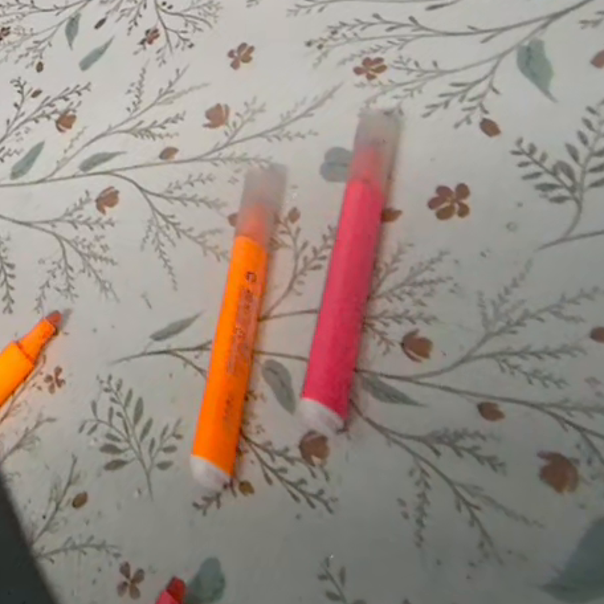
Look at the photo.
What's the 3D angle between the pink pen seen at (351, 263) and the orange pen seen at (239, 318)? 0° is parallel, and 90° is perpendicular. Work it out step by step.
Ends: upper (382, 106); lower (319, 430)
Axis, lower to upper (right, down, forward): x=0.28, y=-0.86, z=0.43
Other ends: upper (267, 162); lower (208, 489)
Other axis, lower to upper: x=0.21, y=-0.86, z=0.47
Result: 5 degrees
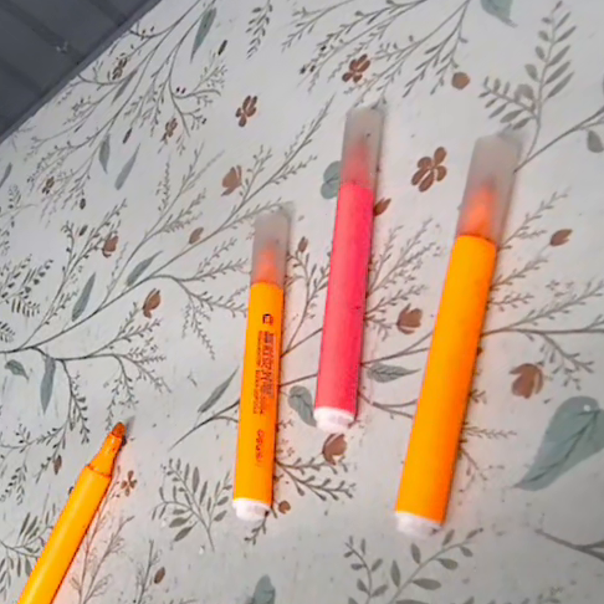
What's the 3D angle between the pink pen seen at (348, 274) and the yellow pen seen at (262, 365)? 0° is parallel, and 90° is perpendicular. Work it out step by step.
Ends: lower (331, 431); upper (366, 108)
Axis, upper to lower (right, down, forward): x=-0.11, y=0.89, z=-0.44
Other ends: upper (272, 207); lower (251, 521)
Other axis, lower to upper: x=0.04, y=-0.86, z=0.50
Result: 6 degrees
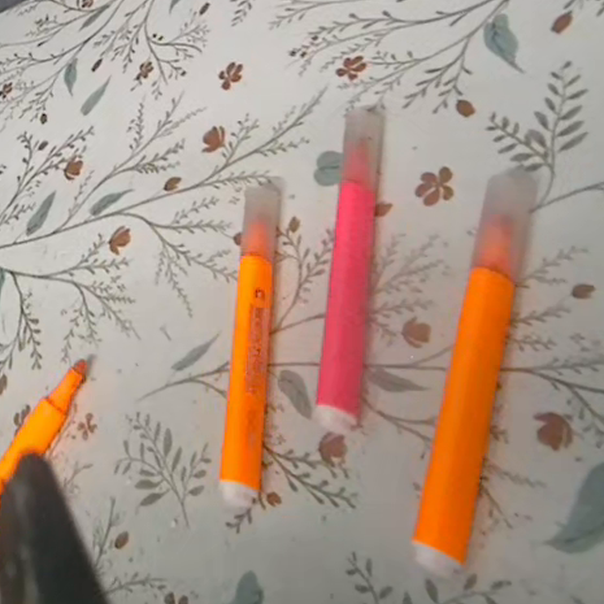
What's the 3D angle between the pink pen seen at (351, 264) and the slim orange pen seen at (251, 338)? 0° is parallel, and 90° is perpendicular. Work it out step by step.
Ends: lower (336, 431); upper (366, 107)
Axis, upper to lower (right, down, forward): x=-0.16, y=0.91, z=-0.39
Other ends: upper (263, 183); lower (237, 508)
Other axis, lower to upper: x=0.09, y=-0.90, z=0.43
Result: 5 degrees
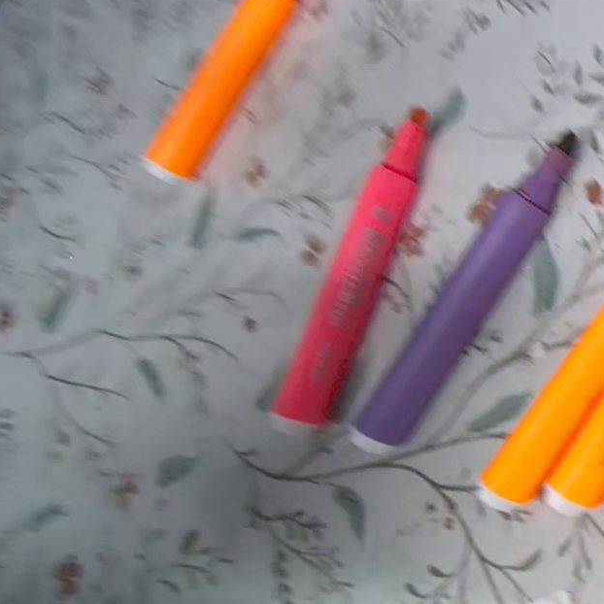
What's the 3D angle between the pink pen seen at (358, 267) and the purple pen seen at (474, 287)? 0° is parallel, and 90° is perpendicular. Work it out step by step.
Ends: lower (292, 431); upper (423, 109)
Axis, upper to lower (right, down, forward): x=-0.35, y=0.93, z=0.05
Other ends: upper (572, 134); lower (368, 451)
Other axis, lower to upper: x=0.46, y=-0.83, z=-0.31
Result: 17 degrees
